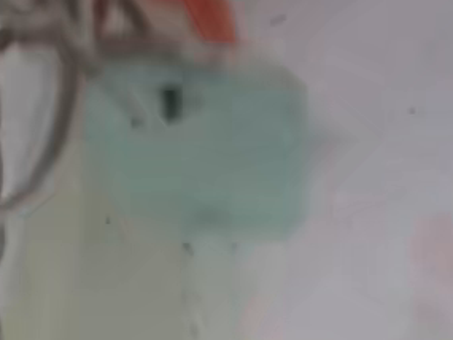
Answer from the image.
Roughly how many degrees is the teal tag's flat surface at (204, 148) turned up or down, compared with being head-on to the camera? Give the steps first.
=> Normal (right, down, forward): x=-0.53, y=0.26, z=-0.81
Result: down by 17 degrees
